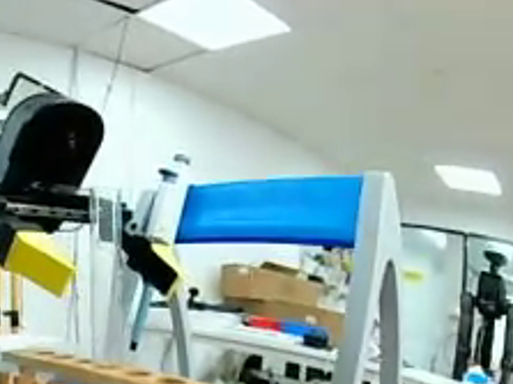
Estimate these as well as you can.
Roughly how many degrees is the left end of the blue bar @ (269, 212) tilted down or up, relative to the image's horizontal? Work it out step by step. Ends: left (171, 217); right (367, 216)
Result: down by 1°
